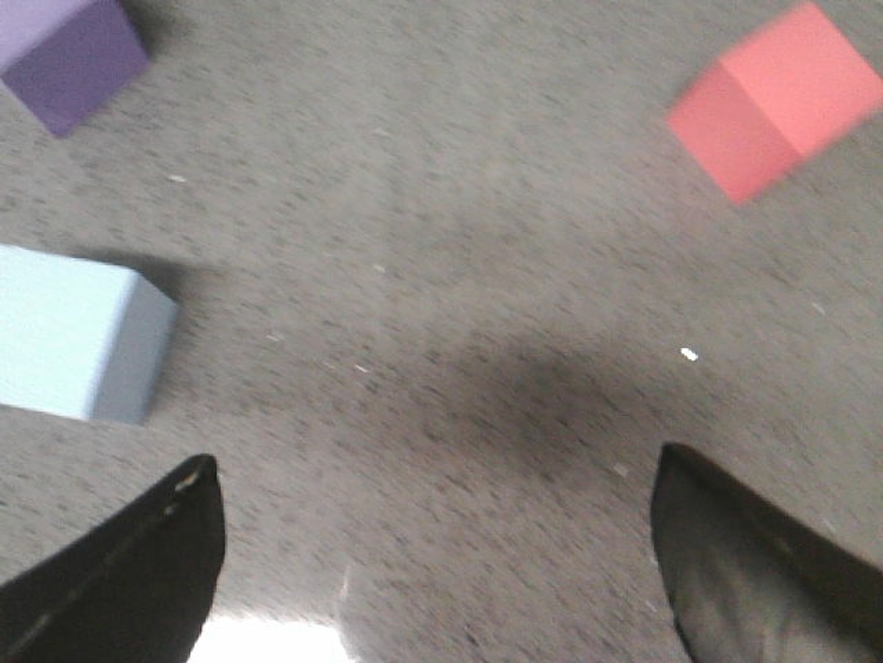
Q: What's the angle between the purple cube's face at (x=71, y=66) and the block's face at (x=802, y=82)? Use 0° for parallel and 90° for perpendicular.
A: 89°
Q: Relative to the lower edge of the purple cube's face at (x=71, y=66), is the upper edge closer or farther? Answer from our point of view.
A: closer
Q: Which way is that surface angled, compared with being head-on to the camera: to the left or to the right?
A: right
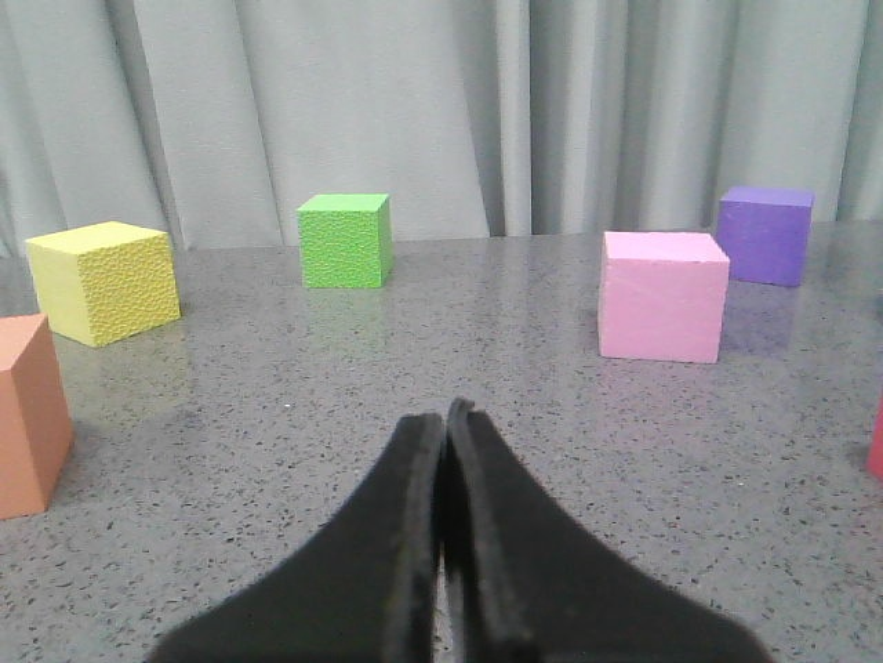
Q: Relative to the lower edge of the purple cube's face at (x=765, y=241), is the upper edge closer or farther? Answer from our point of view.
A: closer
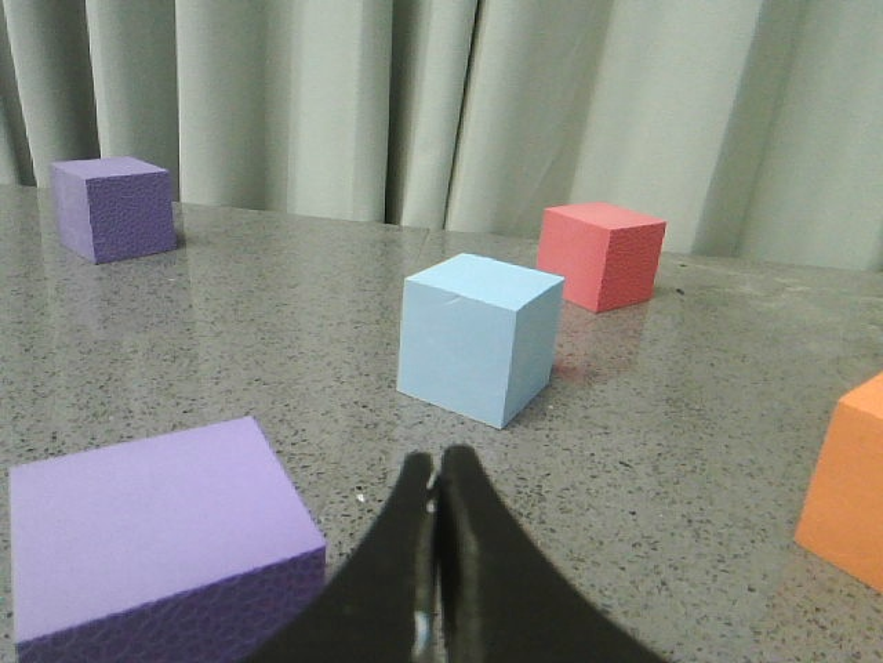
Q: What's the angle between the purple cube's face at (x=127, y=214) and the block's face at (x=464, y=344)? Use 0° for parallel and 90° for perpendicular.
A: 80°
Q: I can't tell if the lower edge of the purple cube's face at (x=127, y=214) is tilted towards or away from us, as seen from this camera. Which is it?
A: away
